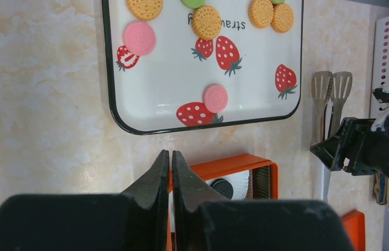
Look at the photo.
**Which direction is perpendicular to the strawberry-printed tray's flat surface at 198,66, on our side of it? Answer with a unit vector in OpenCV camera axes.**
[0.49, 0.11, -0.87]

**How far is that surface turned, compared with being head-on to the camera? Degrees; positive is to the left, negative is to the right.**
-30

